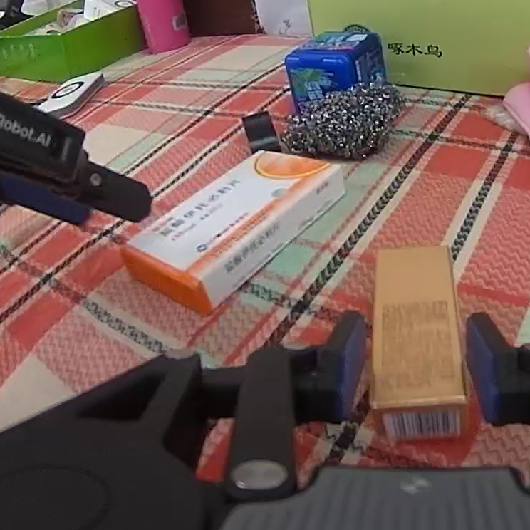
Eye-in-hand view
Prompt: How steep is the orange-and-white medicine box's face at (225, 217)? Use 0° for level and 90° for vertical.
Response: 1 deg

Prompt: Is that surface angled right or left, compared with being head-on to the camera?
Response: Left

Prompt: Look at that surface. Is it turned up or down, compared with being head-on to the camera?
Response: Up

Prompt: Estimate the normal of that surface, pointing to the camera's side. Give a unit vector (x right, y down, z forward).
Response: [-0.24, -0.76, -0.60]

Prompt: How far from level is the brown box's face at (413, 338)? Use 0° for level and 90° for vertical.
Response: 3 deg

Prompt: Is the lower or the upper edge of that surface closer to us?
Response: Lower

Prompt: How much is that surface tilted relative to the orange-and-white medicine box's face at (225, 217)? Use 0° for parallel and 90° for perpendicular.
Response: 1 deg

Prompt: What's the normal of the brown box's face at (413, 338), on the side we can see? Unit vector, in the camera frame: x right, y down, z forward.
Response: [-0.25, -0.78, -0.58]

